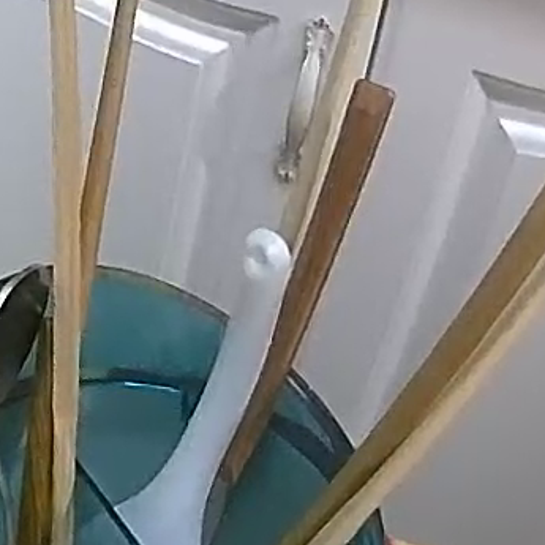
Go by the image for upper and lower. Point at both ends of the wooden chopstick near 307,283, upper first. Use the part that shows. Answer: 376,81 and 229,482
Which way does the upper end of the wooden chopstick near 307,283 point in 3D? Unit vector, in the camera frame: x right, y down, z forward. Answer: [0.34, -0.92, -0.19]
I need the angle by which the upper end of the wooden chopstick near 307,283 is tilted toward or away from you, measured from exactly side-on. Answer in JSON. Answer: {"direction": "toward", "degrees": 11}
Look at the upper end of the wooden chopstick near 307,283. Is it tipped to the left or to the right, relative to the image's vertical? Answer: right
